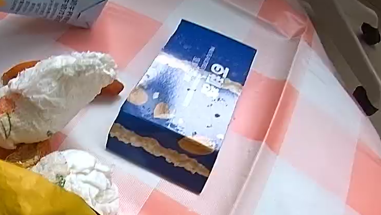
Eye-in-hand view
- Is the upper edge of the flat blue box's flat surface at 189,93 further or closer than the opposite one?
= further
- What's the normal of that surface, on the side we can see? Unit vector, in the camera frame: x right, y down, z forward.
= x=0.20, y=-0.58, z=-0.79
